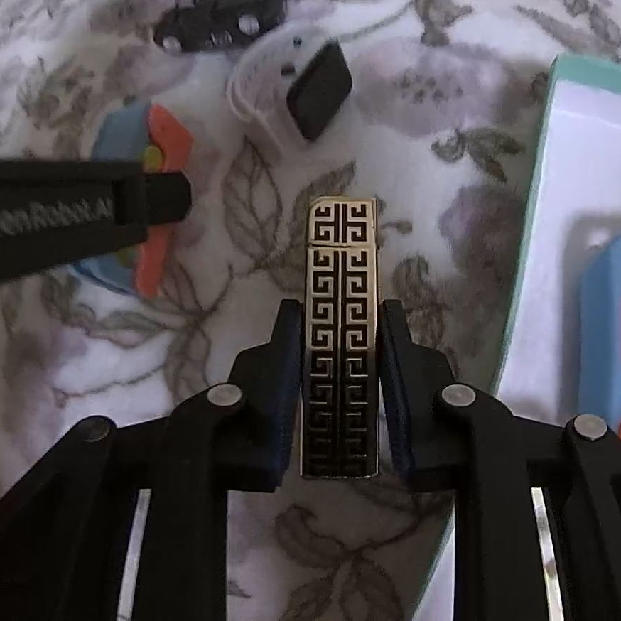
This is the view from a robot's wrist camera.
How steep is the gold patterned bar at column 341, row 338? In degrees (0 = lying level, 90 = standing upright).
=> 3°.
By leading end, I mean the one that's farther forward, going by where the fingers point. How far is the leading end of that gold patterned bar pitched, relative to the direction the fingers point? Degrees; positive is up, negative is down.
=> 52
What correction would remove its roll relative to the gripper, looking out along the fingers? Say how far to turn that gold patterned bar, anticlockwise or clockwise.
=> 0°.
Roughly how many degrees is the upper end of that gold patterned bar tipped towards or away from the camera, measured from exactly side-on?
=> Away from the camera by 6°.
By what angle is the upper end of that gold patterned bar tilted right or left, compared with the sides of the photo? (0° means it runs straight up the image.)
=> 0°.
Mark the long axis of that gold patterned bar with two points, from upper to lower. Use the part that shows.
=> column 340, row 197 and column 341, row 478
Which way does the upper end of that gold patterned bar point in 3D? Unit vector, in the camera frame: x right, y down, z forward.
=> [0.02, -0.99, 0.15]
